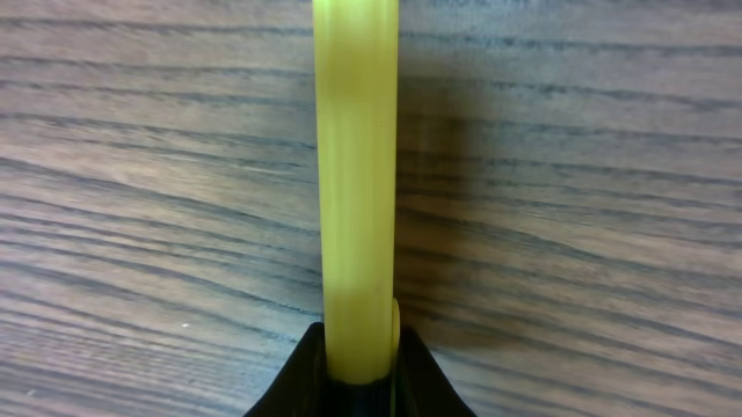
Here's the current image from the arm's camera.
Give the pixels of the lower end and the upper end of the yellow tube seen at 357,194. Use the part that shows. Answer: 357,384 and 357,0
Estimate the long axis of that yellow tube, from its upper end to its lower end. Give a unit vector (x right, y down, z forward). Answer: (-0.01, 0.97, 0.25)
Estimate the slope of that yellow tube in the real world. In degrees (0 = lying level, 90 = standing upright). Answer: 0 degrees
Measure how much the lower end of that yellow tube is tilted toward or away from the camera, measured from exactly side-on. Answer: away from the camera by 16 degrees
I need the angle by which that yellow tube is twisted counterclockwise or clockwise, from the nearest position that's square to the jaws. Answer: 0 degrees
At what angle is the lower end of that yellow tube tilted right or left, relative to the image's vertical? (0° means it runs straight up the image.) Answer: 0 degrees
